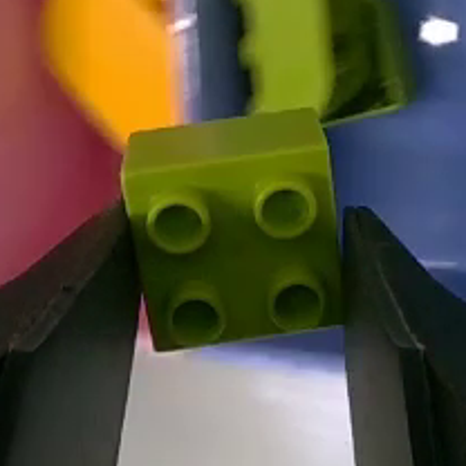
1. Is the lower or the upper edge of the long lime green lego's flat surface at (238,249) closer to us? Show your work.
Normal (right, down, forward): (-0.01, 0.29, -0.96)
Result: The upper edge.
